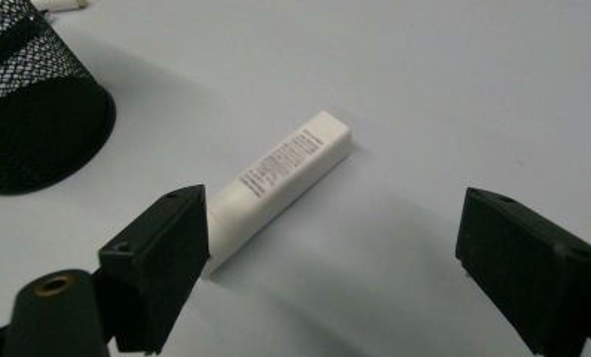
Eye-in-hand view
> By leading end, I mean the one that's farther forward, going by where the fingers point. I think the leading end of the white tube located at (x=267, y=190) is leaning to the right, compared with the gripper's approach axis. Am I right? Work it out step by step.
Ends: right (x=342, y=121); left (x=189, y=263)
Axis, left to right (right, down, forward): (0.69, -0.65, 0.32)
Fingers: (0.01, -0.31, 0.95)
Result: yes
